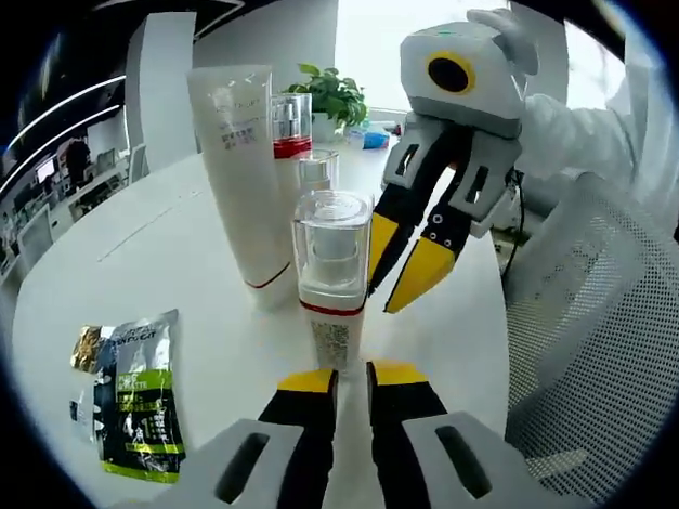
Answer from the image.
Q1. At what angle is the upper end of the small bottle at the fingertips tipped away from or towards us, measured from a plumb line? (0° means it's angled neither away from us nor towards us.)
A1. away from us by 8°

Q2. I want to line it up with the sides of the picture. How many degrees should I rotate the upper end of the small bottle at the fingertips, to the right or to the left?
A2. turn it to the right by 4°

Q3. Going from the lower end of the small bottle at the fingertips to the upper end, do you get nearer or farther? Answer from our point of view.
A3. nearer

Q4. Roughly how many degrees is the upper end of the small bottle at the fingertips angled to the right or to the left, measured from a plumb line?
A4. to the left by 3°

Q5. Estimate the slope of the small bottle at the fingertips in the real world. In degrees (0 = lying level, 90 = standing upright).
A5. 82°

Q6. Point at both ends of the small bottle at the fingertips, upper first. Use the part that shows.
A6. (325, 190) and (339, 372)

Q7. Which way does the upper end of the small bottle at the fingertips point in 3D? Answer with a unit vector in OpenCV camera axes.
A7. [-0.04, -0.87, -0.50]

